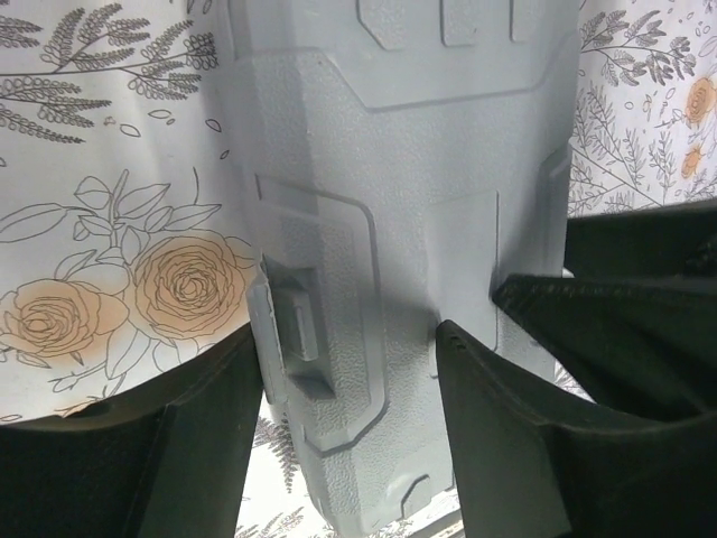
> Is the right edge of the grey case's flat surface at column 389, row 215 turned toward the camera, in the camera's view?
Nope
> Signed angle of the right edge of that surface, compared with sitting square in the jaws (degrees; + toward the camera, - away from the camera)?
-29
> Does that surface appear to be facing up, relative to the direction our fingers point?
Yep
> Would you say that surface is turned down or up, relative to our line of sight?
Down
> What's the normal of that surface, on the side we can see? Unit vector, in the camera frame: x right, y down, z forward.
x=0.48, y=0.29, z=-0.83
